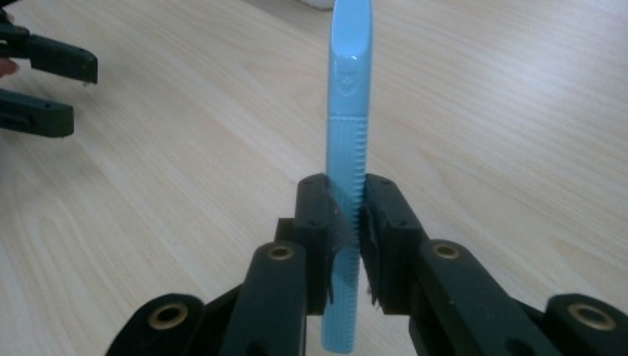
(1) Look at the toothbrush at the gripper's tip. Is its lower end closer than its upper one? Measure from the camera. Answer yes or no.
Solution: No
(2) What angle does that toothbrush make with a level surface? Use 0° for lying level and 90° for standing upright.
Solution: 48 deg
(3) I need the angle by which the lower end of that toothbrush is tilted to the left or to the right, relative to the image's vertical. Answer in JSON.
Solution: {"direction": "left", "degrees": 1}
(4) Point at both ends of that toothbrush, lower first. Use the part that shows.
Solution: x=343, y=353 and x=350, y=0
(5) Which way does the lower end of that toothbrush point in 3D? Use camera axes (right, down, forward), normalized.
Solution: (0.01, 0.96, 0.29)
